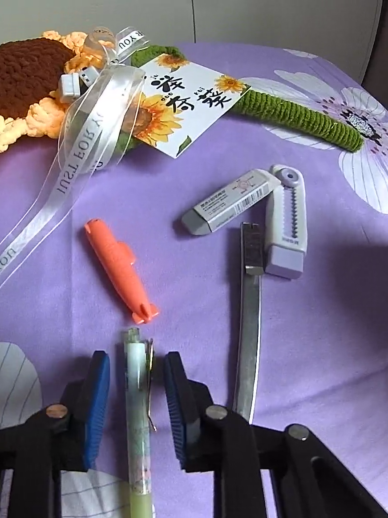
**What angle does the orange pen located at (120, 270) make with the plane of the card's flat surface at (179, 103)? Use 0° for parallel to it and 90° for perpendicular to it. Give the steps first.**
Ends: upper (92, 218); lower (148, 321)
Axis, lower to upper (right, down, forward): x=-0.52, y=-0.80, z=0.29
Other normal: x=0.10, y=-0.31, z=-0.95
Result: 5 degrees

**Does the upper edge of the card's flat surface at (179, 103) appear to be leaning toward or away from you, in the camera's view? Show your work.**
Normal (right, down, forward): x=0.10, y=-0.31, z=-0.95
Result: away from me

